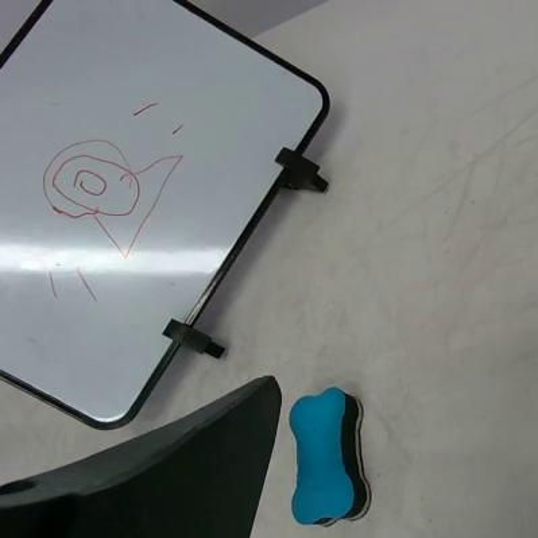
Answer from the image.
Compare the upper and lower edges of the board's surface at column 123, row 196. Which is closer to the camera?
the lower edge
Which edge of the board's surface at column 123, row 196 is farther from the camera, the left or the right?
the left edge
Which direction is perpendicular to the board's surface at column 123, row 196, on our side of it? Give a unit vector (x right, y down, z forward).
[-0.14, -0.20, -0.97]
